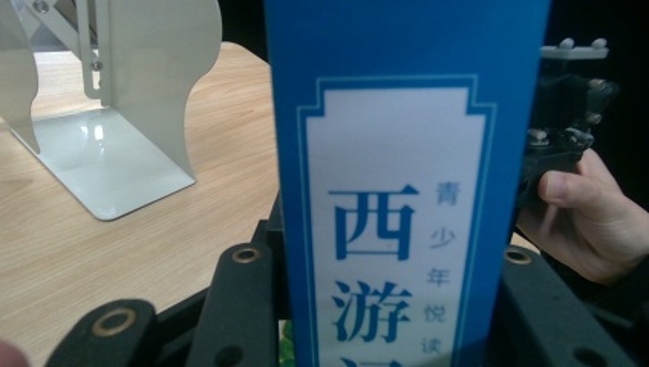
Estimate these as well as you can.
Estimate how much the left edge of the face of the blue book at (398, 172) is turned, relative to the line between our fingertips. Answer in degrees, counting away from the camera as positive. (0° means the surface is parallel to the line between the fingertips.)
3
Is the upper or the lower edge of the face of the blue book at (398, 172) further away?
Lower.
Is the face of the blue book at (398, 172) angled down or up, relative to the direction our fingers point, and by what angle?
Down by 6°.
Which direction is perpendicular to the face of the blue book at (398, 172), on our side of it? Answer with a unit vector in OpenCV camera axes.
(-0.06, 0.40, -0.92)
